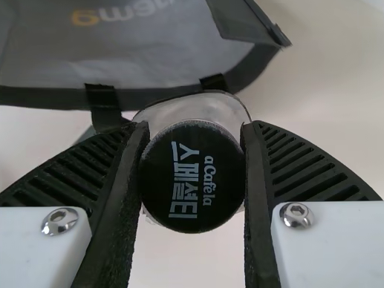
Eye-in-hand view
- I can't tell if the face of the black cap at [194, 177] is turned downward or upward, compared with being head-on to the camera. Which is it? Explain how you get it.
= Normal (right, down, forward): (-0.07, 0.20, -0.98)
Result: Down.
